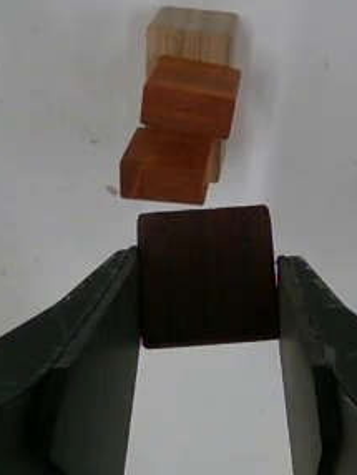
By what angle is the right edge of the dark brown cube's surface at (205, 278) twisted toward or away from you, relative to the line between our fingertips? toward by 2°
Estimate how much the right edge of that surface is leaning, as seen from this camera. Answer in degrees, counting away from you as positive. -5
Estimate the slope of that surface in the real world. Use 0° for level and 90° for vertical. 40°
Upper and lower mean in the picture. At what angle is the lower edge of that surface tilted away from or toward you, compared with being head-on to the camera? toward by 2°
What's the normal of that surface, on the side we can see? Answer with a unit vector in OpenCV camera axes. x=-0.13, y=-0.10, z=-0.99
